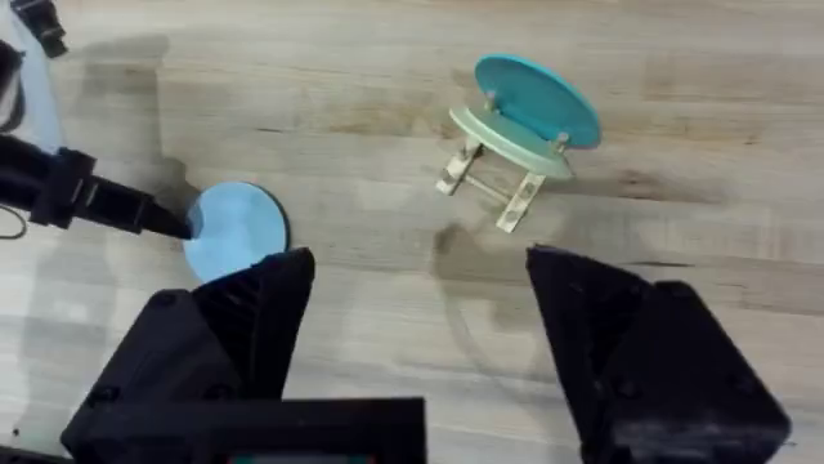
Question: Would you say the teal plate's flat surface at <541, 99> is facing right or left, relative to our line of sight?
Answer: Left

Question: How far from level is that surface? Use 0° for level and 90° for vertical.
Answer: 76 degrees

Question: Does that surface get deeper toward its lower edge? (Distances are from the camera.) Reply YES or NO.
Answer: YES

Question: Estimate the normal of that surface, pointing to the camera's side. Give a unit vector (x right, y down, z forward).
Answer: [-0.56, 0.82, -0.13]

